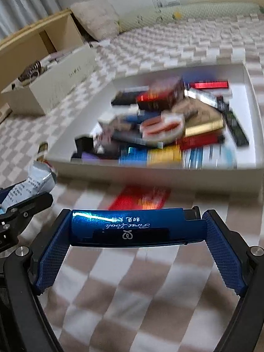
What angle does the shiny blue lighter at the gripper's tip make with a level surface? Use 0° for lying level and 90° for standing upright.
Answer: 17 degrees
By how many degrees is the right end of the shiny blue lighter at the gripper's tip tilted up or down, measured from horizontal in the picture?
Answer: Up by 2 degrees
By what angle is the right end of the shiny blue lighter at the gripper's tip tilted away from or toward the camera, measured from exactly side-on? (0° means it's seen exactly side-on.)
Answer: Away by 1 degree
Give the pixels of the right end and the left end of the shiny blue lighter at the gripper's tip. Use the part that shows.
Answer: 206,223 and 69,229
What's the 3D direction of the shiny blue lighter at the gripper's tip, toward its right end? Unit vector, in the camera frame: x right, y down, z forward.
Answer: x=1.00, y=-0.03, z=0.00
